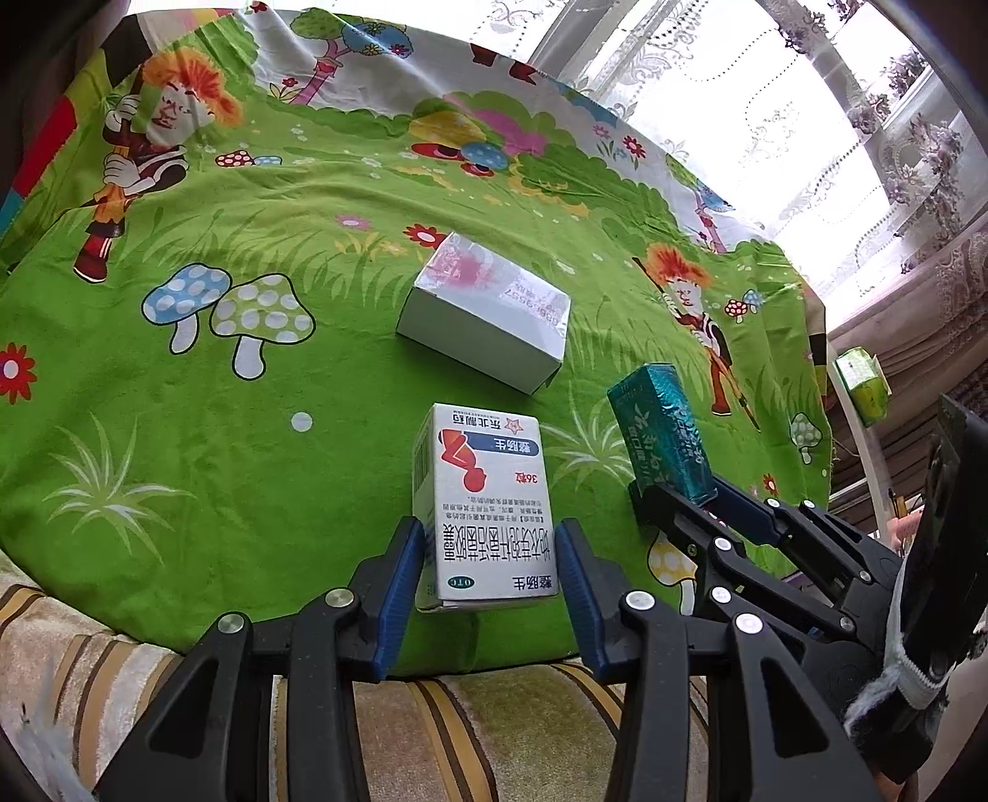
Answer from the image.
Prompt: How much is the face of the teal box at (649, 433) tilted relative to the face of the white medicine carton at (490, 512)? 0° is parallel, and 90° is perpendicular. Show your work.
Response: Normal (right, down, forward): x=-0.86, y=0.08, z=-0.51
Other normal: x=0.36, y=-0.53, z=-0.77
Result: 88 deg

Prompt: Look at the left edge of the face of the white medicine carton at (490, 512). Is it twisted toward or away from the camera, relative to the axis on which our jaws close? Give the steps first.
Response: Normal (right, down, forward): x=0.36, y=-0.53, z=-0.77
Line between the fingertips: x=1.00, y=0.01, z=0.03
Result: Toward the camera

